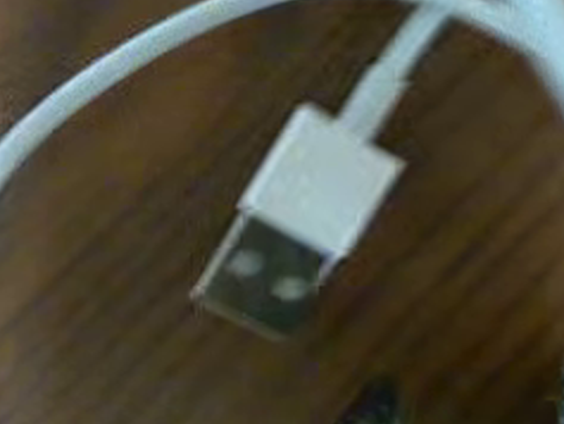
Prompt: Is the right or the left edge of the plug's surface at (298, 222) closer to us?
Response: the right edge

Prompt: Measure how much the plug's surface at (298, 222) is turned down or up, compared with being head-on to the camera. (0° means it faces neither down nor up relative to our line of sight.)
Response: down by 6°

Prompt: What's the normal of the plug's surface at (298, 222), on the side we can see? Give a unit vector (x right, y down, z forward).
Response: x=-0.17, y=0.09, z=-0.98

